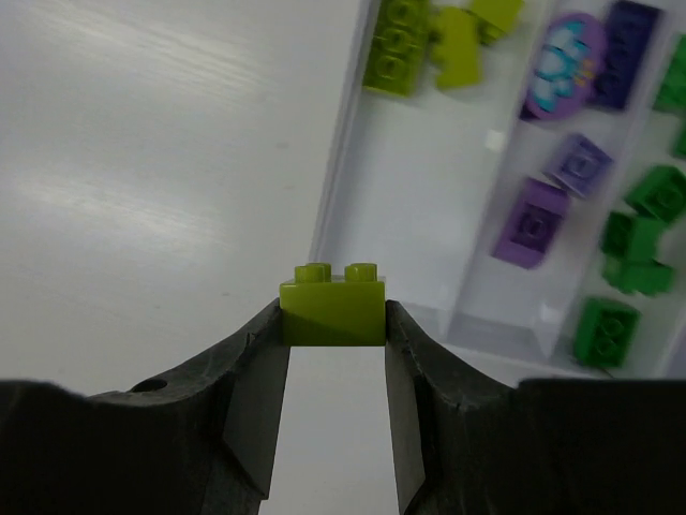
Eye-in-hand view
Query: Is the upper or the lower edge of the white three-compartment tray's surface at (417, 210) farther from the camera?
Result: Lower
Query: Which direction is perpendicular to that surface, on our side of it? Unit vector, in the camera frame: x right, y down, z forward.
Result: x=-0.04, y=0.26, z=-0.96
